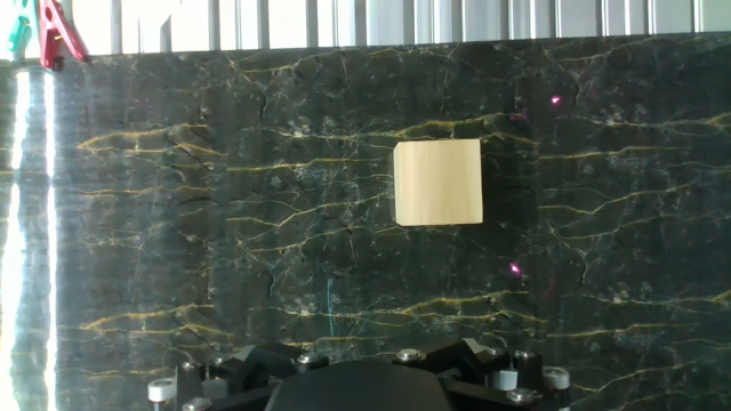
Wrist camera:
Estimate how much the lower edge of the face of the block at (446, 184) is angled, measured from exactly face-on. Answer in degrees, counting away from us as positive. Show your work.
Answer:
Normal (right, down, forward): [-0.03, 0.00, -1.00]
Result: -3
